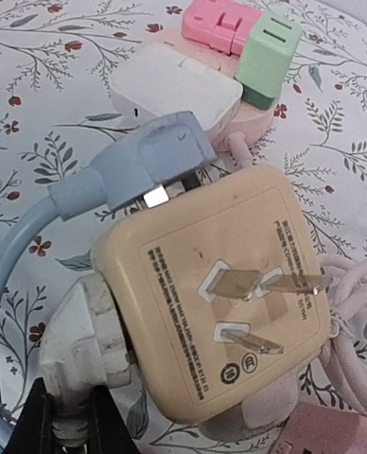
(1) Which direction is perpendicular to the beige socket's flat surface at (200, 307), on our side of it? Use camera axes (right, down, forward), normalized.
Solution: [0.29, -0.14, -0.95]
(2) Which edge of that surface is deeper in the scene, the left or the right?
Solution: The right edge
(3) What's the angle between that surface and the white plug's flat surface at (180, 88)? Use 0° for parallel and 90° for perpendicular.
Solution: 16°
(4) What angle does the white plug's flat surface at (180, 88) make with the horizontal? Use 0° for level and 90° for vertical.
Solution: 3°
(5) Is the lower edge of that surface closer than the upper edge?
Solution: Yep
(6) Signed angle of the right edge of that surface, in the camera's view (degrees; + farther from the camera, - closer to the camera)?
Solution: 6
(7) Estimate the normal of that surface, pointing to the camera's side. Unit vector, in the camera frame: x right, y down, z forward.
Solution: [0.12, -0.34, -0.93]
